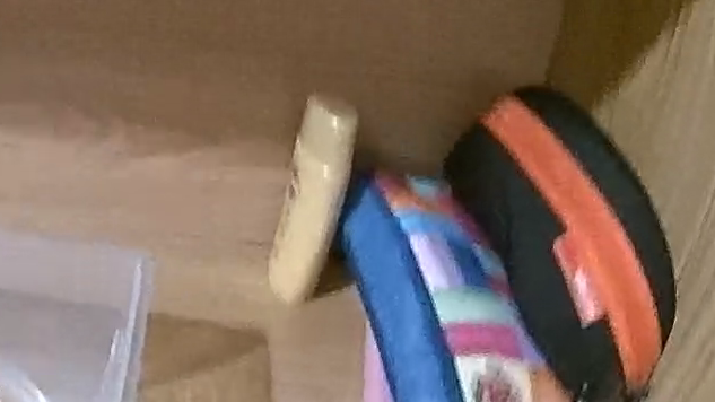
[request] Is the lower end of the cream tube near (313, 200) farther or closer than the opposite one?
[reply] Farther.
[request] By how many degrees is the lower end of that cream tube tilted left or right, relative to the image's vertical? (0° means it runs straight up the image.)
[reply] Left by 15 degrees.
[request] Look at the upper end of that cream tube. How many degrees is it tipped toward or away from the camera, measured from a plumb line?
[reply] Toward by 1 degree.
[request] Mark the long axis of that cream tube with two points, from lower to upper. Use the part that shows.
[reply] (283, 301) and (337, 98)
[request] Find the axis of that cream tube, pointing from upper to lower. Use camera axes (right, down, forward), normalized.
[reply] (-0.28, 0.84, 0.46)
